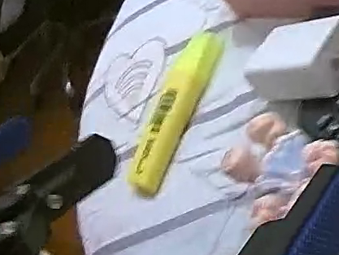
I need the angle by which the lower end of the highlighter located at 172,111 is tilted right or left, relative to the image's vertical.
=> 24° left.
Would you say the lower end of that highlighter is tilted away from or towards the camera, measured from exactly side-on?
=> Towards the camera.
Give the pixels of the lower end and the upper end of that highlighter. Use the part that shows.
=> 139,193 and 212,31
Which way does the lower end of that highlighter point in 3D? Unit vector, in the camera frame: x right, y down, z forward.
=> (-0.44, 0.87, -0.24)
